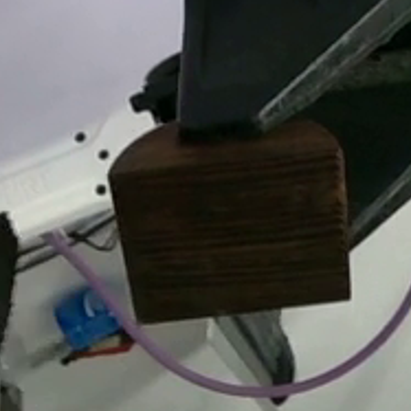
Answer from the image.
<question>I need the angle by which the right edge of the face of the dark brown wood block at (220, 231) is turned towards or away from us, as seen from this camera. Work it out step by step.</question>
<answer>Normal (right, down, forward): x=-0.05, y=0.44, z=-0.90
Result: Towards us by 2°.</answer>
